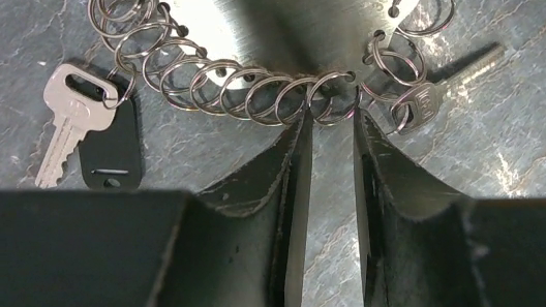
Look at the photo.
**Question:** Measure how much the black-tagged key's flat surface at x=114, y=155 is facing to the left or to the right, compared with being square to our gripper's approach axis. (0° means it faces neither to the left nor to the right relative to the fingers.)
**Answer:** 8° right.

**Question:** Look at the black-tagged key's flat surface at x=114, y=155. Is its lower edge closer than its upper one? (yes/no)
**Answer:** No.

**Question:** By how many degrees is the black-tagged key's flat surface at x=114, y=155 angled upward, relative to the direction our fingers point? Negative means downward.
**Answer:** 32

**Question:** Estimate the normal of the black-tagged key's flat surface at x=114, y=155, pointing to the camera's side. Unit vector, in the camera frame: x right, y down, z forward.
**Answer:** x=-0.02, y=0.50, z=-0.87

